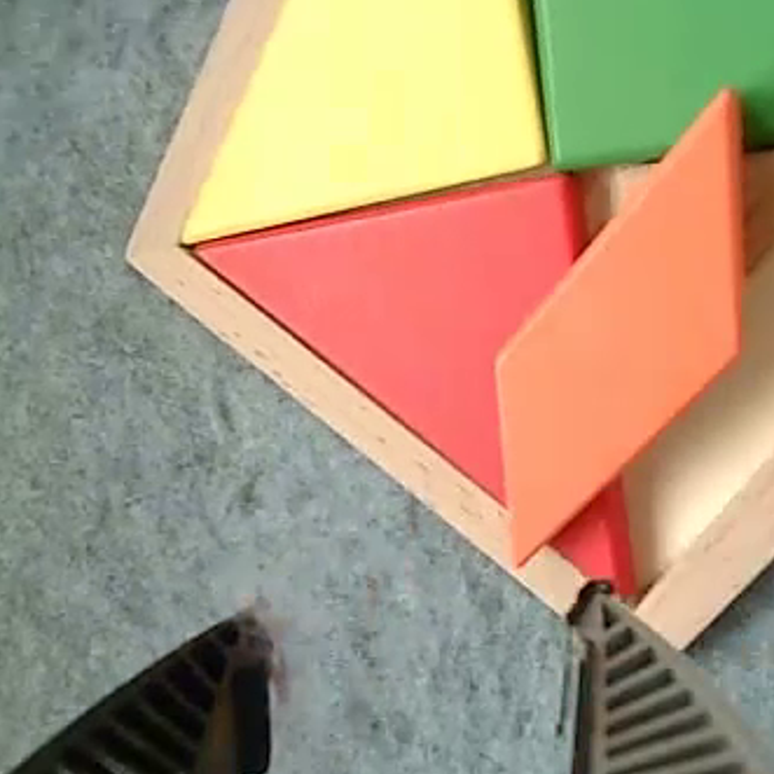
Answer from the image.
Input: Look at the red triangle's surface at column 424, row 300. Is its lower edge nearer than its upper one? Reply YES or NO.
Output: NO
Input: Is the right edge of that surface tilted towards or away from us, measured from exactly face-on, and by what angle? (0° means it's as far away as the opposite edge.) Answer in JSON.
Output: {"direction": "towards", "degrees": 23}
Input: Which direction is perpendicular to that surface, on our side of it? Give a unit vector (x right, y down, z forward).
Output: x=-0.41, y=0.25, z=-0.88
